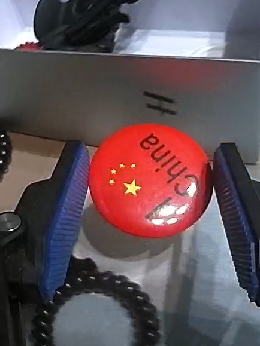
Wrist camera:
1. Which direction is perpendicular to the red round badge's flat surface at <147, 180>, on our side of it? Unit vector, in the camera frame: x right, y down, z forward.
x=-0.04, y=-0.39, z=-0.92
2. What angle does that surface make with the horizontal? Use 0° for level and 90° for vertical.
12°
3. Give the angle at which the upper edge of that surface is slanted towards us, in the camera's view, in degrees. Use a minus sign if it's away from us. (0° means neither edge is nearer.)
-22
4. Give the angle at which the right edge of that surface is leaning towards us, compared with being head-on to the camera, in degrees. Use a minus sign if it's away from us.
0
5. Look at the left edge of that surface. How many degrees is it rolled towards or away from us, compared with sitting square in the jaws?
towards by 1°
